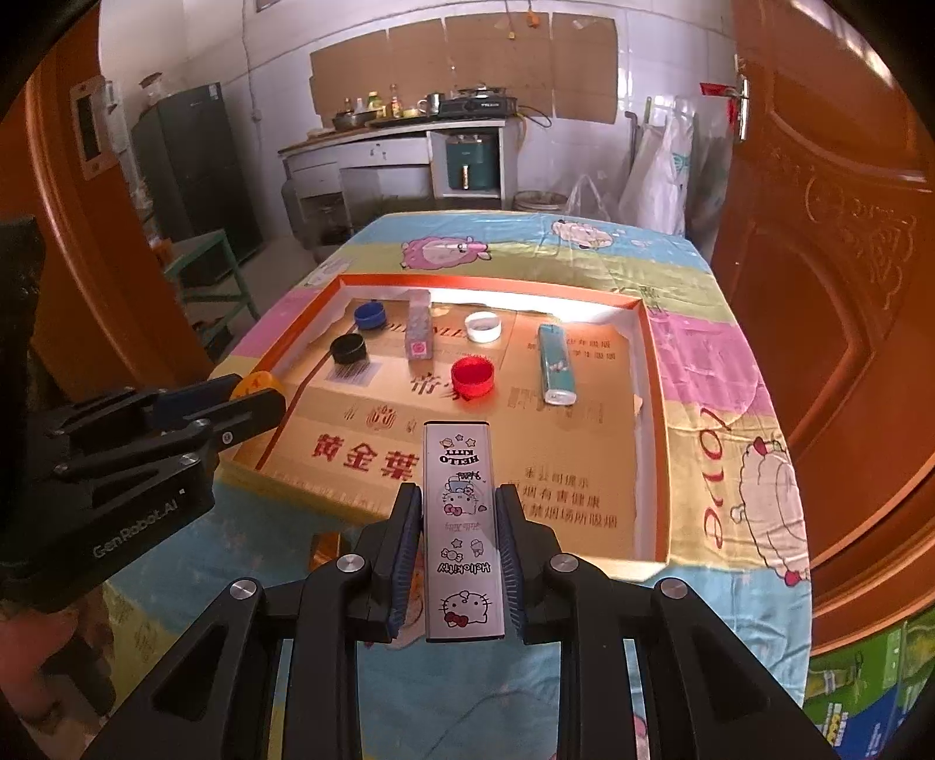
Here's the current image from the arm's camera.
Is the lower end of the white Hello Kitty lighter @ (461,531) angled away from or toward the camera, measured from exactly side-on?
toward the camera
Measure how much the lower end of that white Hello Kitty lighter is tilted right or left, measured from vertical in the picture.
3° right
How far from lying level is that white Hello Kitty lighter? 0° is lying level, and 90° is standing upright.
10°
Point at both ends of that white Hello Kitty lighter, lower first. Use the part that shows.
(468,640) and (455,420)
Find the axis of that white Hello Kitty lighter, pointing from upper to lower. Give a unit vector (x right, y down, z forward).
[0.07, 0.82, -0.57]
